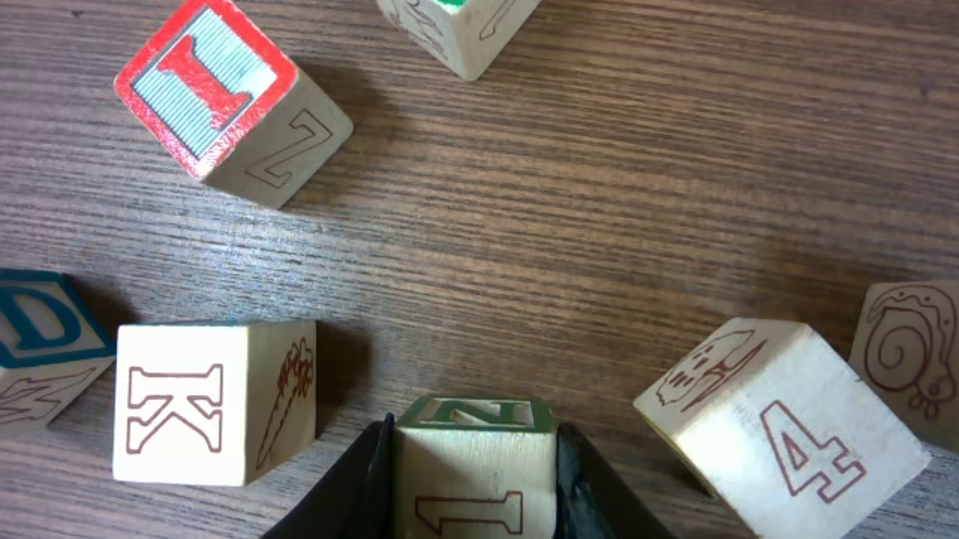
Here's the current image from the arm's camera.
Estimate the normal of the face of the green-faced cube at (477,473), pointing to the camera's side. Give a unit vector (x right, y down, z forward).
[-0.08, -0.03, -1.00]
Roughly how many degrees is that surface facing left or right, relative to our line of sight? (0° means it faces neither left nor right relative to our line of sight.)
Left by 5°.
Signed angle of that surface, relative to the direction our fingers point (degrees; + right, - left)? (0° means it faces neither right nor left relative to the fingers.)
-5
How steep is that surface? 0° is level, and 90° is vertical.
2°.
